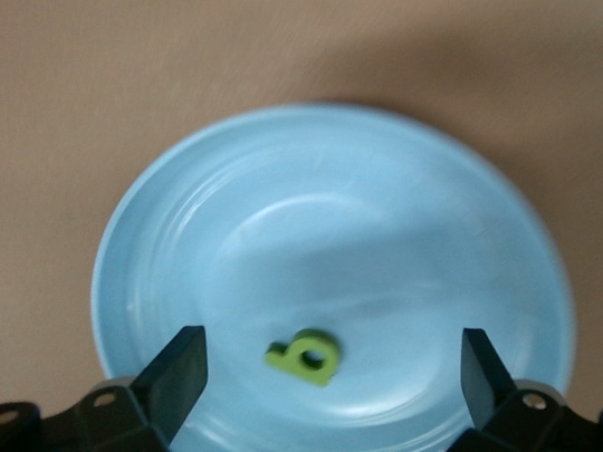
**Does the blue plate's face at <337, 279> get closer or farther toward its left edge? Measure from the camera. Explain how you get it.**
Normal (right, down, forward): [-0.22, 0.34, -0.91]
Result: farther

